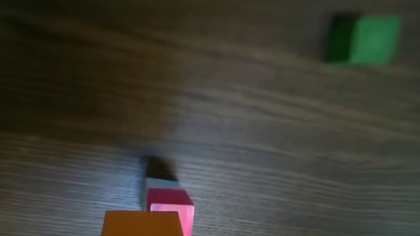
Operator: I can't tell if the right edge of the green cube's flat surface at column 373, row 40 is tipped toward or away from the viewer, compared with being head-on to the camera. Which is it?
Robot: Away from the viewer.
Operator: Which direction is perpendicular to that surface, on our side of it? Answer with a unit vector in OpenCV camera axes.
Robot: (0.28, 0.08, -0.96)
